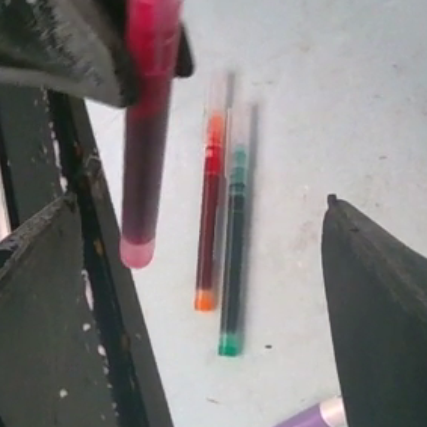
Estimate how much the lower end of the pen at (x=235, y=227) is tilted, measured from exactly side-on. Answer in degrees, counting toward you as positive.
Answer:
14
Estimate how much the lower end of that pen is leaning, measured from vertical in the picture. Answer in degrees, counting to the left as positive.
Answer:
3
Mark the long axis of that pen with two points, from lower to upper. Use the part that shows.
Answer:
(x=229, y=355) and (x=241, y=104)
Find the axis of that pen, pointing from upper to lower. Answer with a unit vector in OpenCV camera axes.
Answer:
(-0.06, 0.96, -0.26)
